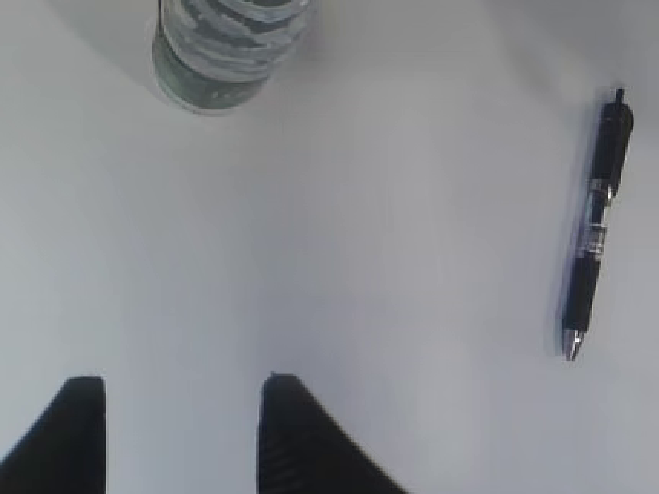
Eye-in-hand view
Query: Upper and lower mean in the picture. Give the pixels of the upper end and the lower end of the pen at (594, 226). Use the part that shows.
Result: (621, 89) and (567, 359)
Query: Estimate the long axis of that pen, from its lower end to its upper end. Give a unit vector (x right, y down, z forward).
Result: (0.20, -0.98, 0.06)
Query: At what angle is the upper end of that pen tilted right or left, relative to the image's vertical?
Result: right by 11 degrees
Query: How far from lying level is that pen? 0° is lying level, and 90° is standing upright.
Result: 1 degree
